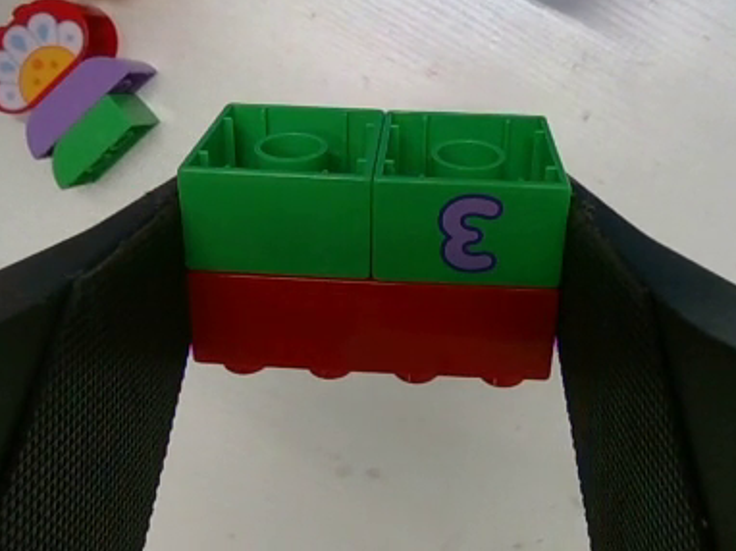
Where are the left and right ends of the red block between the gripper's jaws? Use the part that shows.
(184, 319) and (557, 337)

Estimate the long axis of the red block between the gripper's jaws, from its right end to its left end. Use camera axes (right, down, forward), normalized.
(-1.00, -0.05, 0.06)

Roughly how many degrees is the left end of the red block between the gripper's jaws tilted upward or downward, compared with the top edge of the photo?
Up by 3 degrees.

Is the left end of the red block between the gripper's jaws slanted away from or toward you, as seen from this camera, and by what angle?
Away by 3 degrees.

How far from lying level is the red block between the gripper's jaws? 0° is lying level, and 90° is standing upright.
3 degrees.

